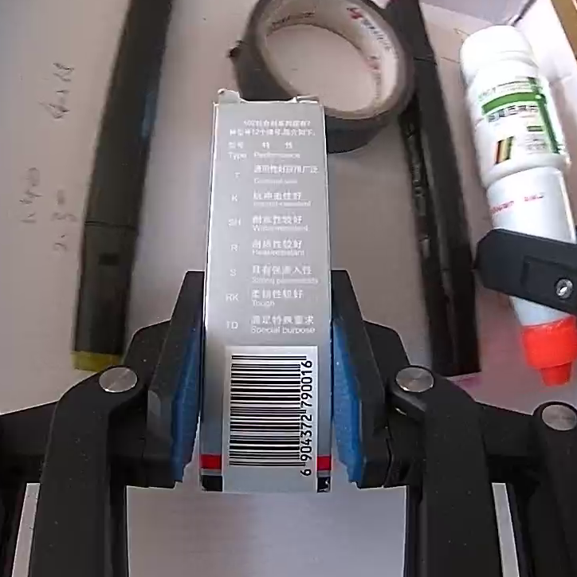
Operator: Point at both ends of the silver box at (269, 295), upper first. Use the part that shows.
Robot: (274, 93) and (262, 494)
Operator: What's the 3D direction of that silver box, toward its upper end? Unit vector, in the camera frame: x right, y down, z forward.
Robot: (0.02, -0.98, 0.18)
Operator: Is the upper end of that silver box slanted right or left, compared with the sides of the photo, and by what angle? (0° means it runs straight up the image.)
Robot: 2° right
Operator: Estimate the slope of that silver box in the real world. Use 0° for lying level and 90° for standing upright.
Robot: 2°
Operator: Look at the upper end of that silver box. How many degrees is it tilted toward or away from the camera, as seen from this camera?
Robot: 11° away from the camera
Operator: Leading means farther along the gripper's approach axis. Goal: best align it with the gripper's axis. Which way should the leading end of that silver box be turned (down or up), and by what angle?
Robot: Turn it 50° down
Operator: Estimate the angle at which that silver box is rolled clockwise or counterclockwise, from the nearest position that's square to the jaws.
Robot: 2° clockwise
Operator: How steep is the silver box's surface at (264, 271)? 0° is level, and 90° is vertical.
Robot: 12°
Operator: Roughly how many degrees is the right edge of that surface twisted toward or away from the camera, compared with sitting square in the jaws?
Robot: 2° away from the camera
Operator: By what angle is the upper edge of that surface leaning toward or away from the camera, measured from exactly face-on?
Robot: 13° away from the camera
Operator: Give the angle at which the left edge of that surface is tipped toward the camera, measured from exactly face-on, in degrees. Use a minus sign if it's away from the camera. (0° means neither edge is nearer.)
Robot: 4
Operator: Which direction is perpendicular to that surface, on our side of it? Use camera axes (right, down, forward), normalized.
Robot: (0.11, -0.18, -0.98)
